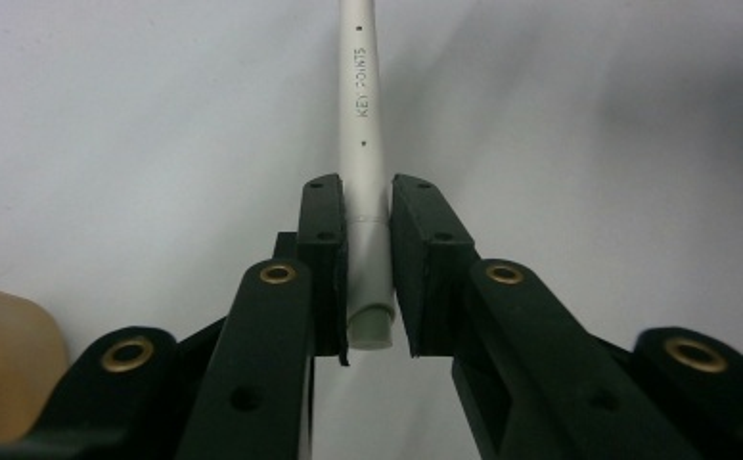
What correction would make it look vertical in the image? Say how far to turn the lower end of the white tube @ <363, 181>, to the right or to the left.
turn it to the left by 4 deg
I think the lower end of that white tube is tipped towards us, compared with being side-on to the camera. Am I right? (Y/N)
Y
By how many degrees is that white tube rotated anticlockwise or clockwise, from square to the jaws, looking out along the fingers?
anticlockwise by 3 deg
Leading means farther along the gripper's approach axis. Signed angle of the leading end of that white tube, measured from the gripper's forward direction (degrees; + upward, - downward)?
49
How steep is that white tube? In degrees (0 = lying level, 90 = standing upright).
4 deg
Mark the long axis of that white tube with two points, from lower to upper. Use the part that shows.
<375, 348> and <350, 0>
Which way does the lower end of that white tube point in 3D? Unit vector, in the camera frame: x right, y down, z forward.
[0.07, 0.92, -0.39]
